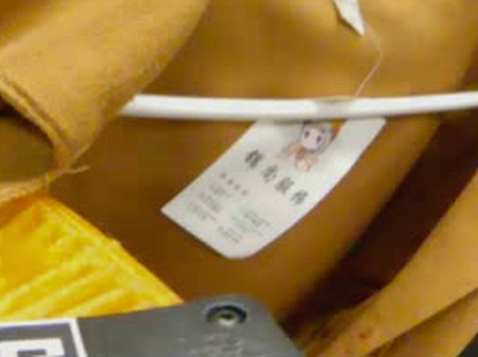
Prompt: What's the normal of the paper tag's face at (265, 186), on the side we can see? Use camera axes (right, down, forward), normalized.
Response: x=0.41, y=0.39, z=-0.83

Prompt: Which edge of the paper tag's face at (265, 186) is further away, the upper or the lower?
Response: The lower edge.

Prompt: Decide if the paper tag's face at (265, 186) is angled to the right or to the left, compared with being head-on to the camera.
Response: To the right.

